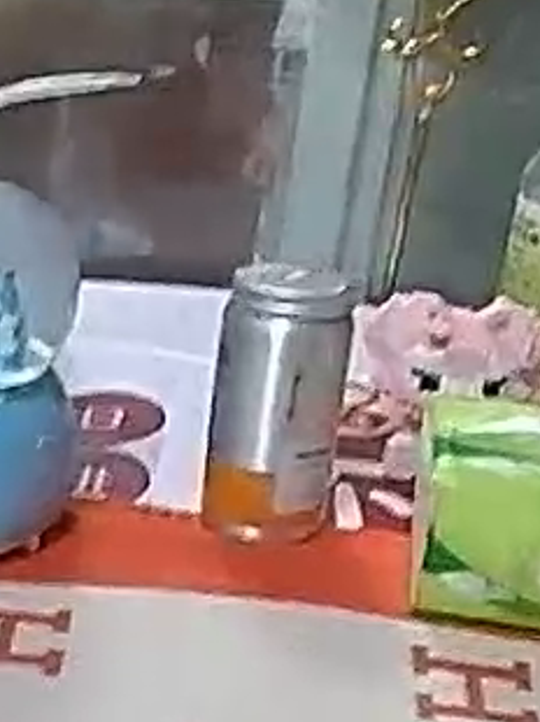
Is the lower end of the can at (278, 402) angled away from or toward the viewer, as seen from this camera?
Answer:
Away from the viewer.
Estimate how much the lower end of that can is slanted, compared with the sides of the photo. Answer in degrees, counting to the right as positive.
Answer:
-7
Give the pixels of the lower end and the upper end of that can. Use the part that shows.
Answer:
(262, 543) and (294, 262)
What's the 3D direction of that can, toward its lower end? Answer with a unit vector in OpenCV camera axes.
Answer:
x=-0.09, y=0.96, z=0.25
